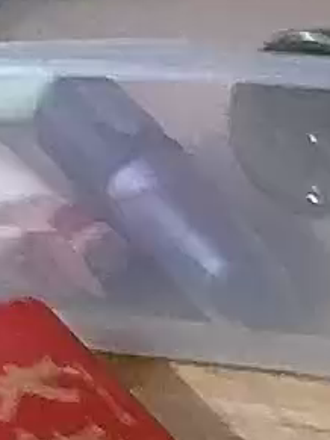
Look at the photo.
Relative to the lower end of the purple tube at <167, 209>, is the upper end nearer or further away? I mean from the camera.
nearer
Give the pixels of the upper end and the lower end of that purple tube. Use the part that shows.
<49, 88> and <284, 332>
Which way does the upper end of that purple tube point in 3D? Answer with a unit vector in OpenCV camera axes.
x=-0.65, y=-0.68, z=-0.34
